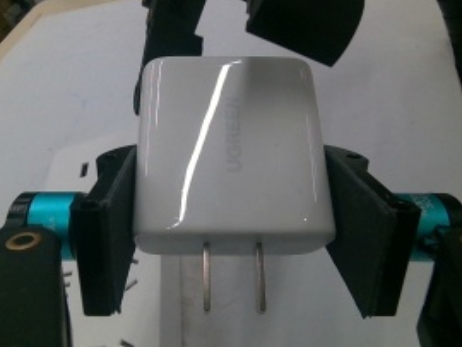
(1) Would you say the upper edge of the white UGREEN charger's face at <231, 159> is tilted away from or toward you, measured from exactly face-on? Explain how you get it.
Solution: Normal (right, down, forward): [0.10, -0.38, -0.92]
Result: away
